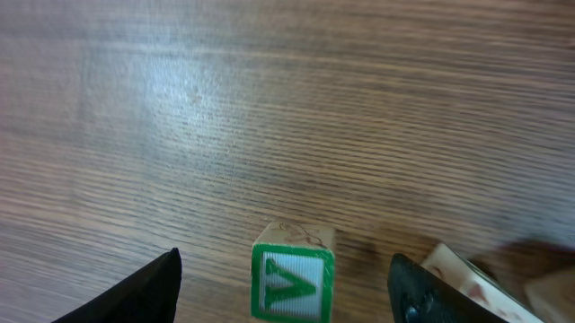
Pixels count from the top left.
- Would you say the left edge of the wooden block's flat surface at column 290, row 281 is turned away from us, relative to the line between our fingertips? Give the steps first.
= Normal (right, down, forward): [-0.16, 0.07, -0.99]
Line between the fingertips: [1.00, 0.01, 0.00]
Result: Yes.
